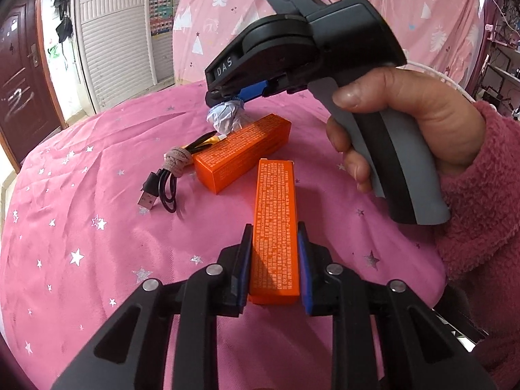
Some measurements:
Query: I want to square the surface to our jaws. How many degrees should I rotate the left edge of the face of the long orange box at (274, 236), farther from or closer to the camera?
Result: 0 degrees.
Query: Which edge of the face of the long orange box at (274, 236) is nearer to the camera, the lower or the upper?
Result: The lower edge.
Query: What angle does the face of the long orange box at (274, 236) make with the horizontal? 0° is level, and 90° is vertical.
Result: 4 degrees.
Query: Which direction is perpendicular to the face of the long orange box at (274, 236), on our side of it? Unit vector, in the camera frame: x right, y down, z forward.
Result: (-0.03, -0.65, -0.76)
